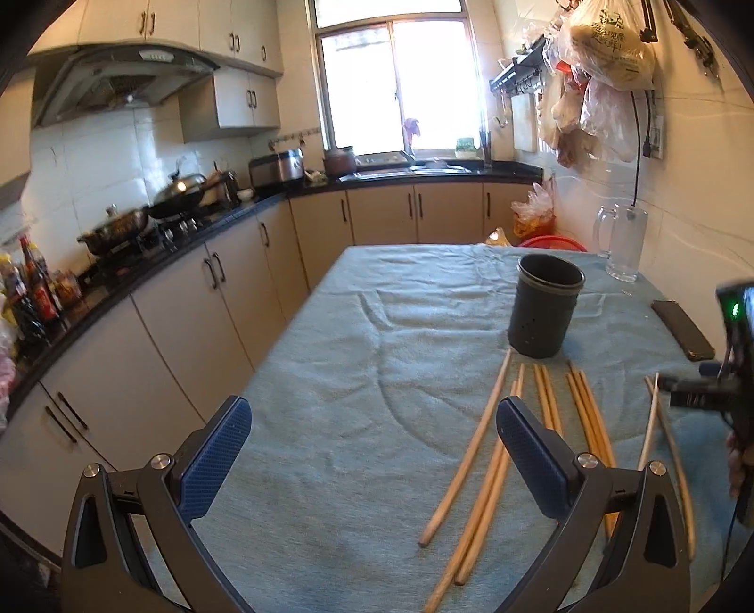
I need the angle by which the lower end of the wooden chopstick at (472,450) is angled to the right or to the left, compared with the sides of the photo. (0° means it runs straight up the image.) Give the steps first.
Ends: lower (421,546); upper (510,348)
Result: 24° to the left.

